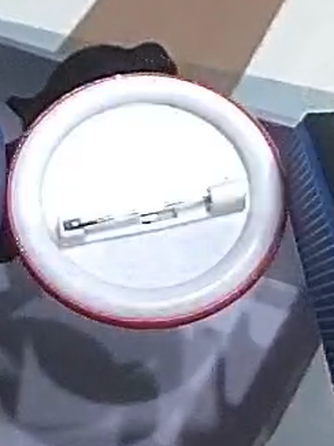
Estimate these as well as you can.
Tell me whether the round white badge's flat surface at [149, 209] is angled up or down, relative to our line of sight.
Up
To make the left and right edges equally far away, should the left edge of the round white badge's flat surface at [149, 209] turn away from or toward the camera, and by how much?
Turn it toward the camera by 1 deg
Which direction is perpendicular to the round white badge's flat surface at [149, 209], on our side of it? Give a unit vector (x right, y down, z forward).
x=0.00, y=-0.39, z=-0.92
